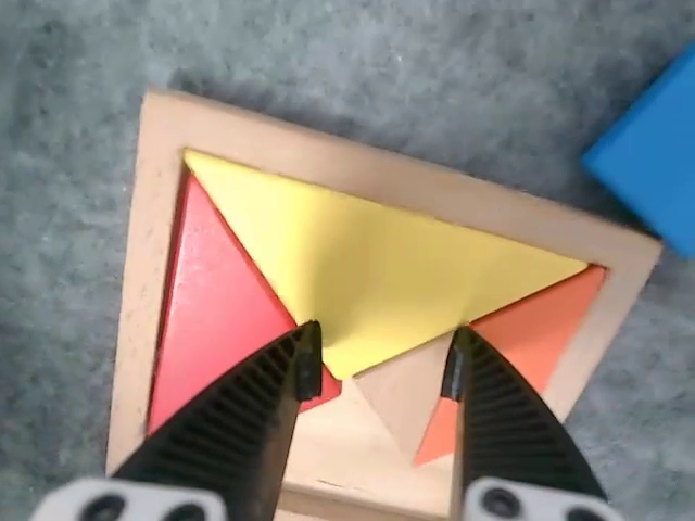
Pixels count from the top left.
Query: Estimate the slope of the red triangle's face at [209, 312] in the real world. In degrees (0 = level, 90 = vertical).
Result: 2 deg.
